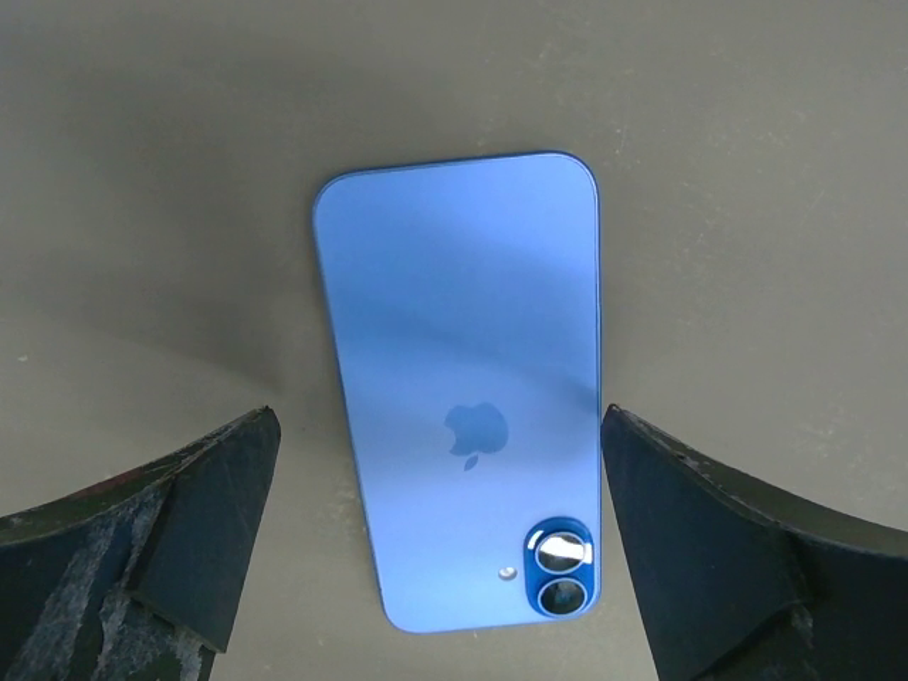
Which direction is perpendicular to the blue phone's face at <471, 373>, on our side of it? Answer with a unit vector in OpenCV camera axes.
[0.03, 0.33, -0.94]
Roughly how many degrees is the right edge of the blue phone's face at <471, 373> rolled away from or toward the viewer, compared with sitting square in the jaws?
Away by 1 degree.
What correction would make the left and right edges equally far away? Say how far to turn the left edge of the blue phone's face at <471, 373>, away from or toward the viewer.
Turn it away from the viewer by 3 degrees.
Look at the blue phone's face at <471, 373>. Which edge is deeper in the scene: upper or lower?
Lower.
